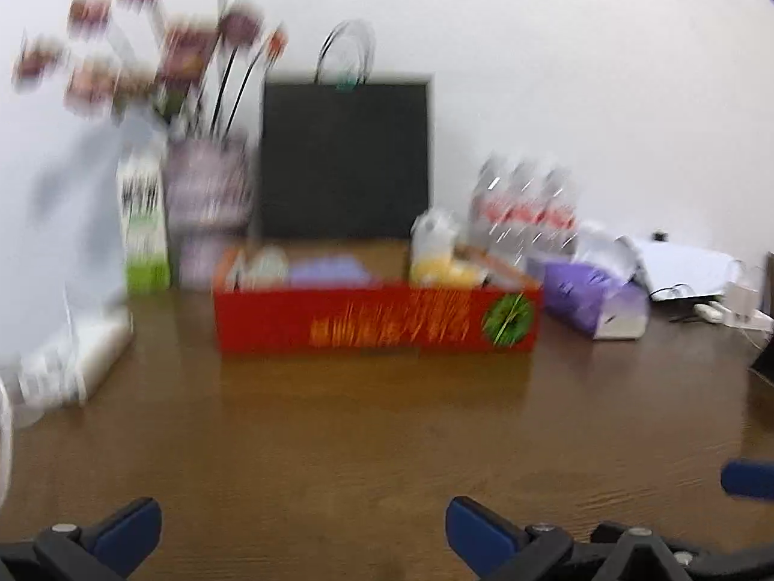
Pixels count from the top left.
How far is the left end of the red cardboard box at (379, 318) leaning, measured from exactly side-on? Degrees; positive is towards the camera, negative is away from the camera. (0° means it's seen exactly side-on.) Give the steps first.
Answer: Ends: left (215, 324); right (541, 318)
Axis, right to left (right, down, forward): (-0.97, 0.01, -0.24)
Result: 15
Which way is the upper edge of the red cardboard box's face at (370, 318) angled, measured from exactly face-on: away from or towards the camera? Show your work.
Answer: Normal (right, down, forward): (0.20, 0.31, -0.93)
Result: towards
